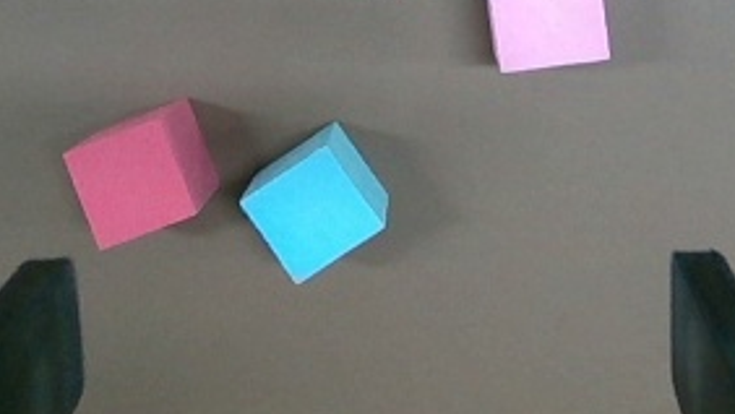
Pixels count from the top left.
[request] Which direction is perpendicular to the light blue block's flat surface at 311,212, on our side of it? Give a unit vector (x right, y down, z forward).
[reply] [-0.09, 0.29, -0.95]
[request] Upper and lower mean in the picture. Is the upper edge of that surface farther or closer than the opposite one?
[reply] Closer.
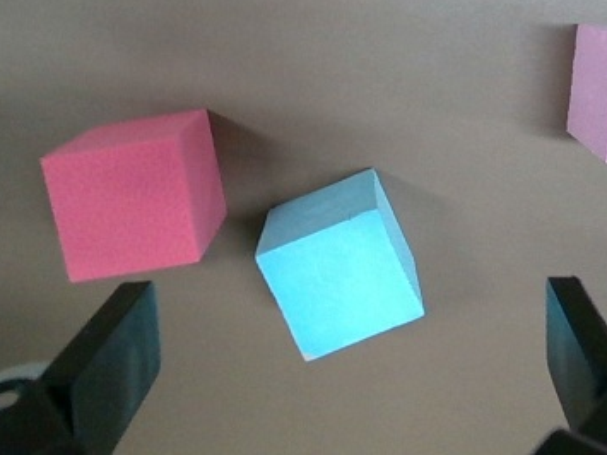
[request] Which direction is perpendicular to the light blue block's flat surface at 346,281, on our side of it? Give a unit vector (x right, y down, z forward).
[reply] [-0.10, 0.38, -0.92]
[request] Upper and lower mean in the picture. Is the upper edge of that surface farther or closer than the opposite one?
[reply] Closer.
